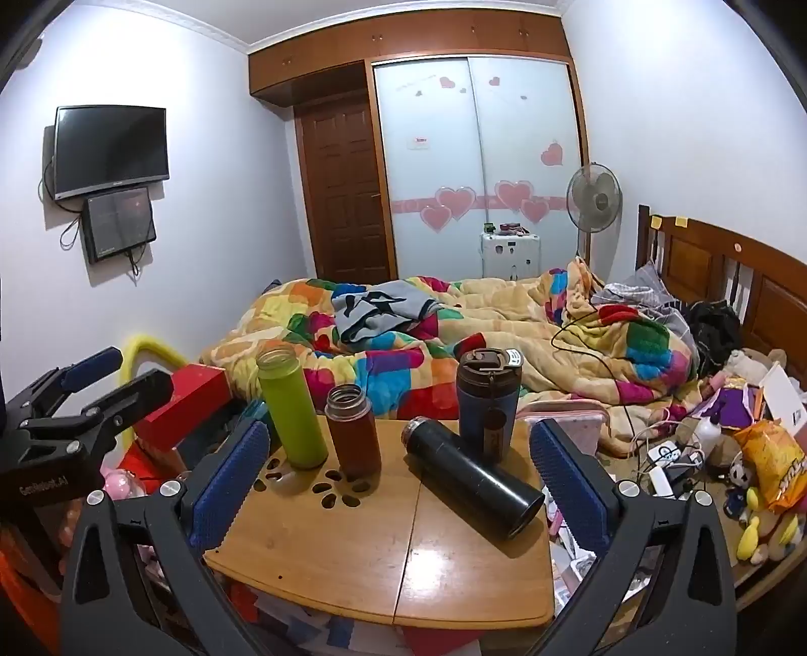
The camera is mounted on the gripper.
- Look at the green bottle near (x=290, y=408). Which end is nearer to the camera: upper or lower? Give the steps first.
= Ends: lower (x=312, y=468); upper (x=272, y=347)
Axis, upper to lower (right, down, forward): x=0.12, y=0.94, z=0.33
Result: The upper end
